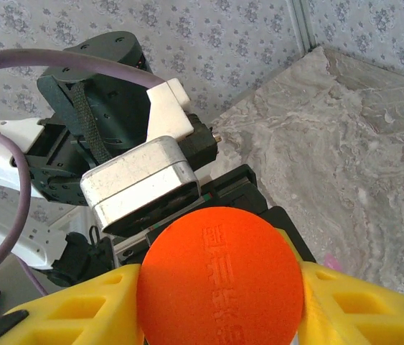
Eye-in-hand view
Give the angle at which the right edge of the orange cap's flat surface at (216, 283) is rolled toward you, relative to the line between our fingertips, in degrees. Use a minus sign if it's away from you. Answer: 1
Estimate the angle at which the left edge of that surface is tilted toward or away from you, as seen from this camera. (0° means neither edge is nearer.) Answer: 2 degrees away.
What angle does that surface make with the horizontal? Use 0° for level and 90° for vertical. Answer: 29 degrees.
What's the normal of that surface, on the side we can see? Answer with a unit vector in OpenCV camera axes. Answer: (-0.09, -0.38, -0.92)
